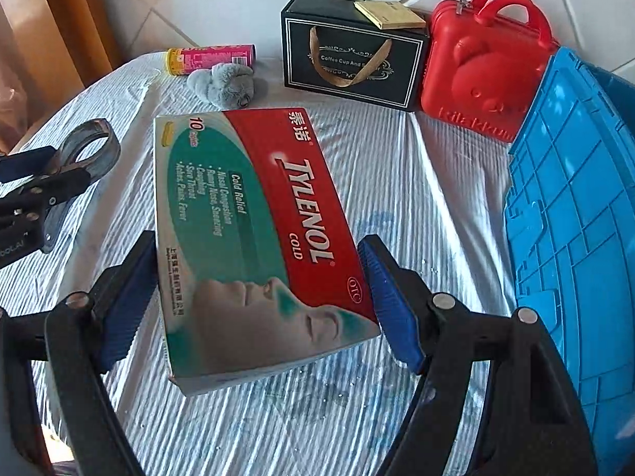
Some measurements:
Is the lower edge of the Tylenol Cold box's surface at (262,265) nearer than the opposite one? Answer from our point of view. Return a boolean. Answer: true
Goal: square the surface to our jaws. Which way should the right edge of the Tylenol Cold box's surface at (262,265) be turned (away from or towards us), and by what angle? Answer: turn it towards us by 8 deg
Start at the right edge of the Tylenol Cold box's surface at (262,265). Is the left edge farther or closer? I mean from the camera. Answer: closer
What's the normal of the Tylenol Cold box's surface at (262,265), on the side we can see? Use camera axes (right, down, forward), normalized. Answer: [0.29, -0.42, -0.86]
